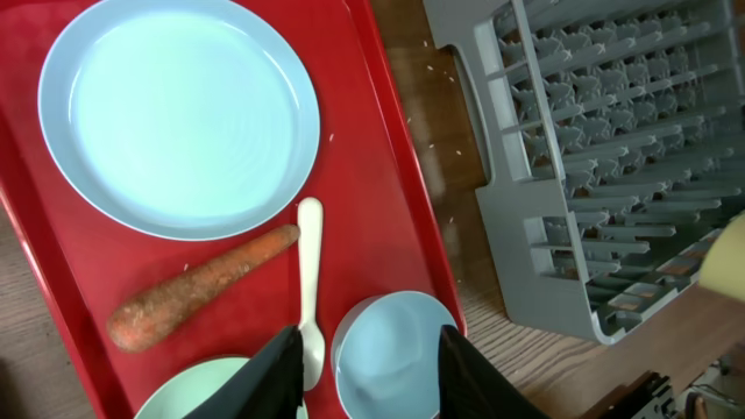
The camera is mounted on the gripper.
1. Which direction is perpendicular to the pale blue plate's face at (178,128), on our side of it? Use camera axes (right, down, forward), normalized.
x=0.43, y=-0.01, z=-0.90
